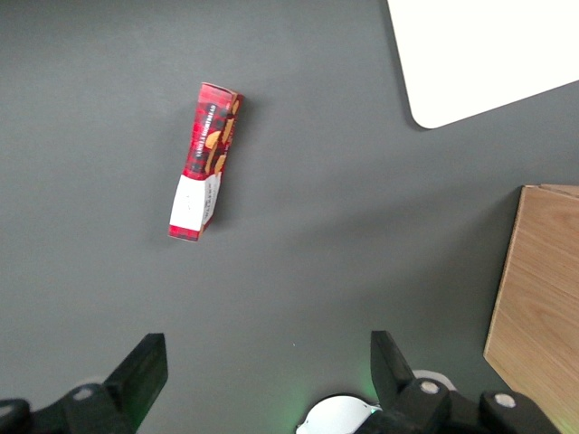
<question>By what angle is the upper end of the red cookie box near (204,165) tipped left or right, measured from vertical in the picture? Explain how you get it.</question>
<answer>Ends: upper (224,88); lower (185,239)
Result: Right by 15°.</answer>
